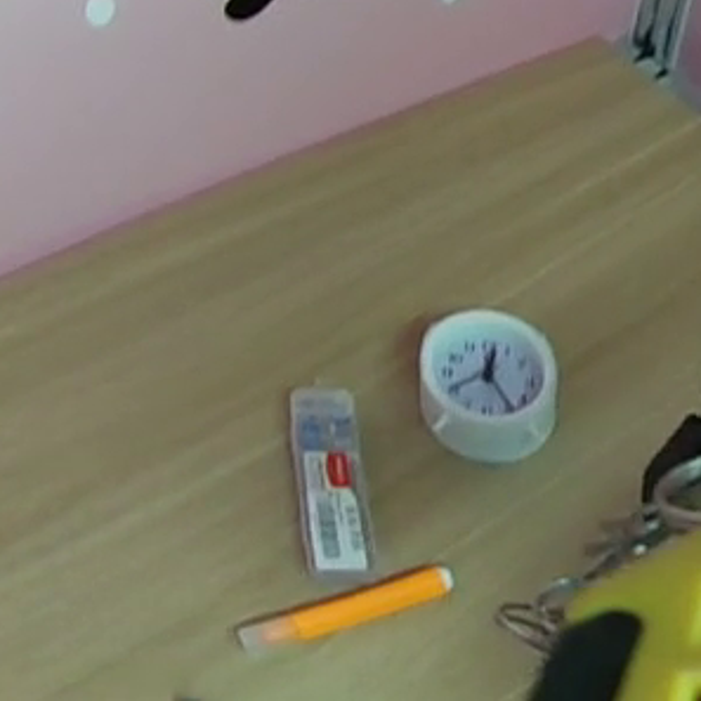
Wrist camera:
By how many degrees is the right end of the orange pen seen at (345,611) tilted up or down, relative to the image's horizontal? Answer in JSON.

{"direction": "up", "degrees": 17}

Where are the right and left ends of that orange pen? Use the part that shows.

(452,575) and (240,641)

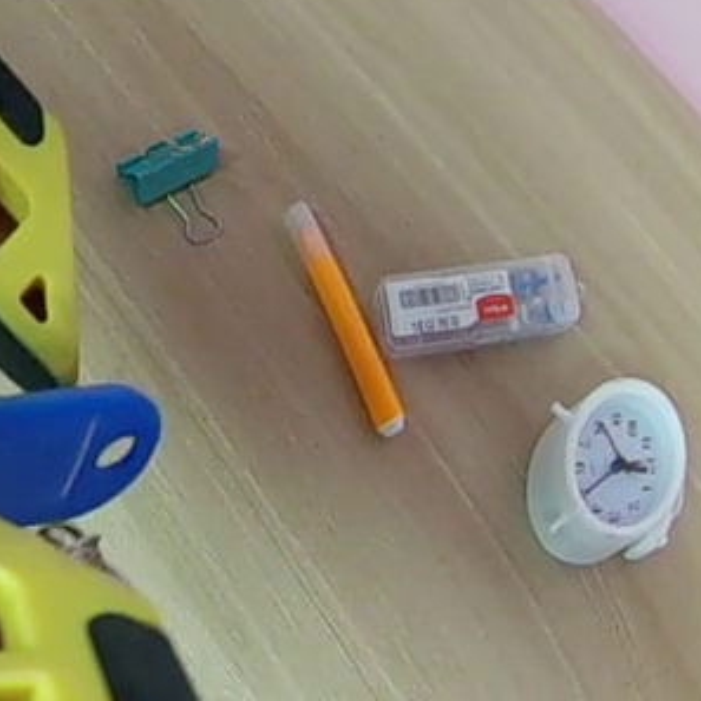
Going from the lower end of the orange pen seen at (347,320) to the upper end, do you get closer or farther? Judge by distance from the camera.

Farther

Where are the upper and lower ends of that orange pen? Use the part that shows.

(294,204) and (395,435)

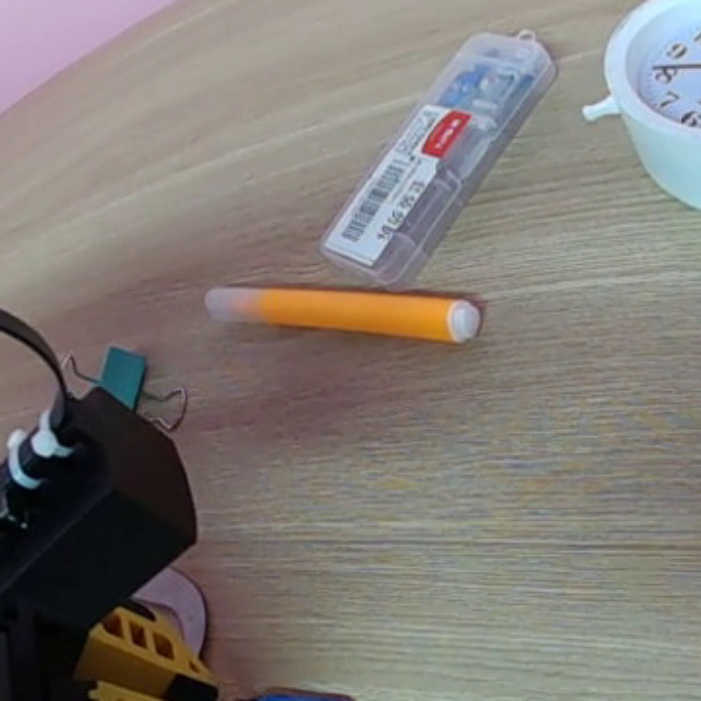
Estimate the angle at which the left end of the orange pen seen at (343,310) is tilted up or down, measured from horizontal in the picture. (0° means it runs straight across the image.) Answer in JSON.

{"direction": "up", "degrees": 4}

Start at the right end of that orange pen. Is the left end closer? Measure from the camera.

Nope

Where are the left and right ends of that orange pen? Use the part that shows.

(205,303) and (481,323)

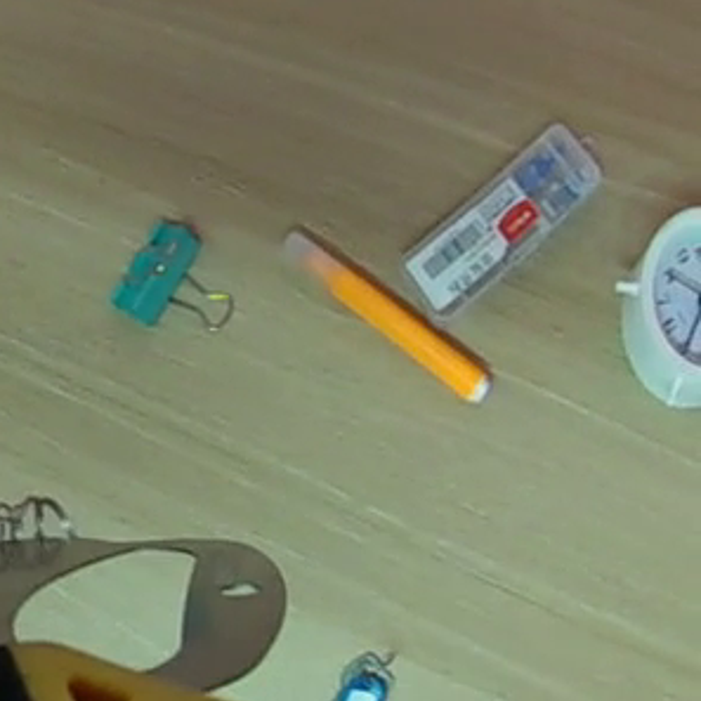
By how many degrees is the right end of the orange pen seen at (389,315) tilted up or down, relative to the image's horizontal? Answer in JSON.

{"direction": "down", "degrees": 38}

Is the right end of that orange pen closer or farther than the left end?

Closer

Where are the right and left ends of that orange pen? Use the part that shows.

(487,393) and (285,238)

